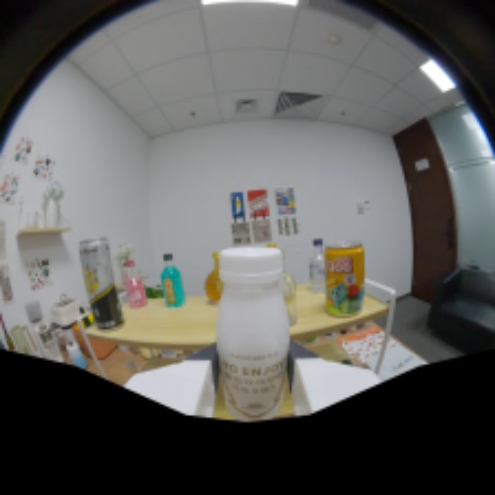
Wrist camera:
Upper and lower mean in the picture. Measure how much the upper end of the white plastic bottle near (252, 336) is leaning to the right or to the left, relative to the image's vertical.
2 degrees left
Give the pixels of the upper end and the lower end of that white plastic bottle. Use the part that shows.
(248, 248) and (255, 420)
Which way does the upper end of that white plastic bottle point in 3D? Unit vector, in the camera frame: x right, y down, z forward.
x=-0.04, y=-1.00, z=-0.04
